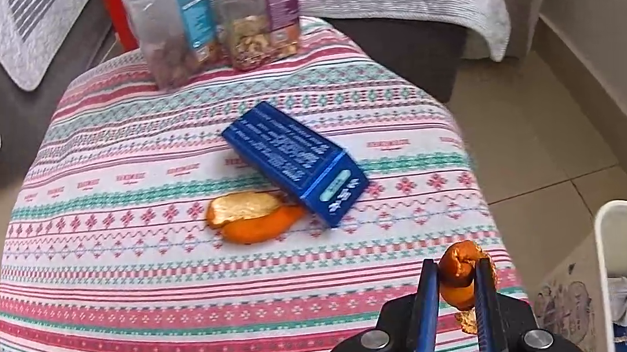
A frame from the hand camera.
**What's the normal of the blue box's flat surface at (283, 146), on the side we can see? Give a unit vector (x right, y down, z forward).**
[-0.16, -0.53, -0.83]

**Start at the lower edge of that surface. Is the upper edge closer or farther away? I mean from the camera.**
Farther away

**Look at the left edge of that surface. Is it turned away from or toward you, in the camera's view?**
Away

